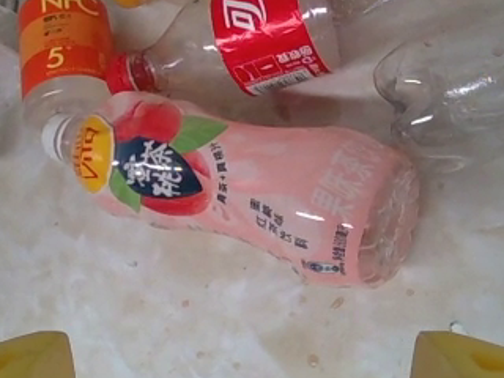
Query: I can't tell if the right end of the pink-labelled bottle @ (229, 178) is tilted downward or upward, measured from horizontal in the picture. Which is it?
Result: downward
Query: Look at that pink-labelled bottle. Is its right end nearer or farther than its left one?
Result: nearer
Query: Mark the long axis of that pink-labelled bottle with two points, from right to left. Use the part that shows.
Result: (414, 232) and (46, 123)
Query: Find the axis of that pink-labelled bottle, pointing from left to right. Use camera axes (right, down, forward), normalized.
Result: [0.84, 0.25, -0.49]
